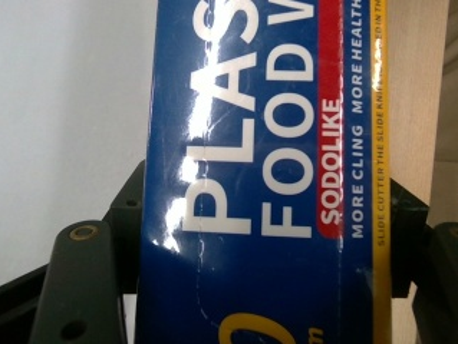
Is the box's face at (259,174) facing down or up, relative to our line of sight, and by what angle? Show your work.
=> Normal (right, down, forward): (-0.09, -0.13, -0.99)
Result: Up by 7°
